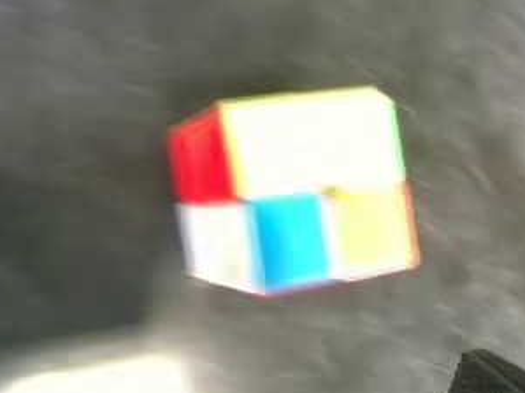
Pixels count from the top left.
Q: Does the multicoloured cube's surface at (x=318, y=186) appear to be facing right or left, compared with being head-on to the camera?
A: Right.
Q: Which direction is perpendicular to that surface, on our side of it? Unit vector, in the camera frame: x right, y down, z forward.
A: [0.42, -0.05, -0.90]
